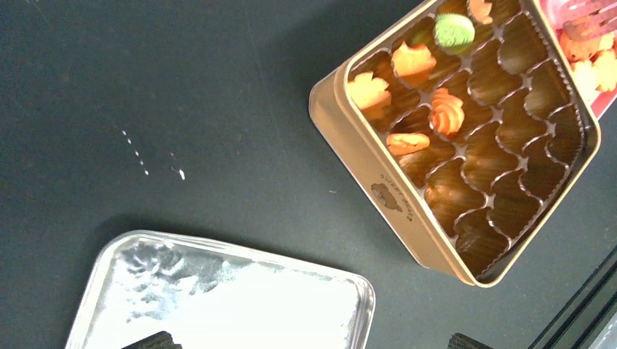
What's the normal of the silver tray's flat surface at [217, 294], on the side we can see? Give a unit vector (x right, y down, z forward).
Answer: (0.35, 0.03, -0.94)
